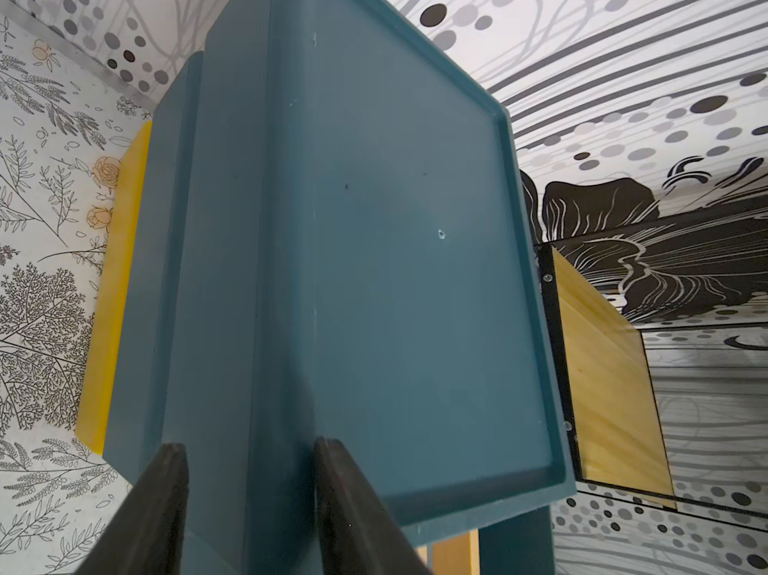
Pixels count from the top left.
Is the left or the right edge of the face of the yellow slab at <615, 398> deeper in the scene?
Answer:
the right edge
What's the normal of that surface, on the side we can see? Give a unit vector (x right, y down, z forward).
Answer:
x=0.81, y=-0.16, z=-0.56
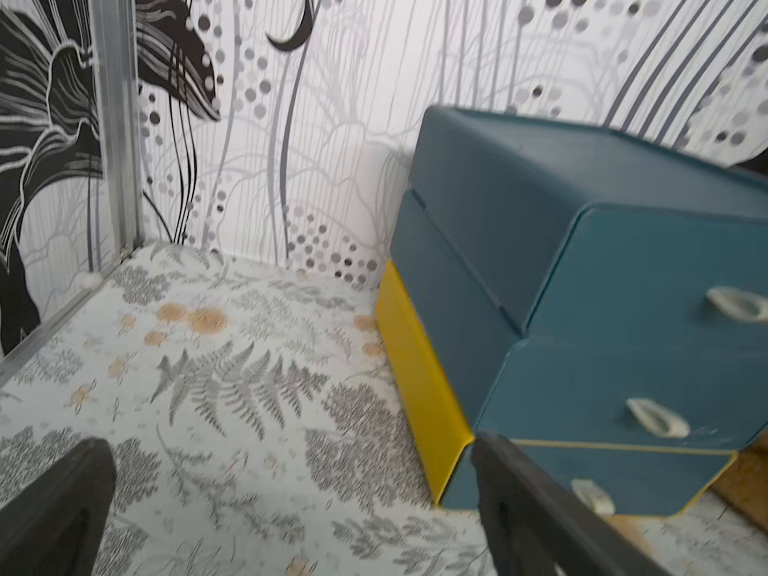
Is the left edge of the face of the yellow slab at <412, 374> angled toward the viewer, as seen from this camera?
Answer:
no
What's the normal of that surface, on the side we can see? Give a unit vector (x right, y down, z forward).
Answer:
x=-0.95, y=-0.05, z=-0.32
